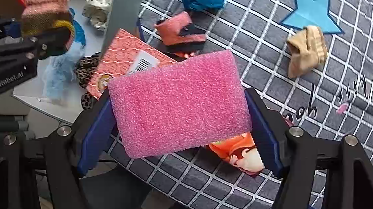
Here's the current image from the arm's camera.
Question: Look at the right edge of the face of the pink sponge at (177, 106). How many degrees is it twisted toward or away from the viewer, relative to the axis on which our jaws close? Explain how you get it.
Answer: Normal (right, down, forward): (-0.02, 0.07, -1.00)
Line between the fingertips: (1.00, 0.00, 0.03)
Result: Toward by 3 degrees.

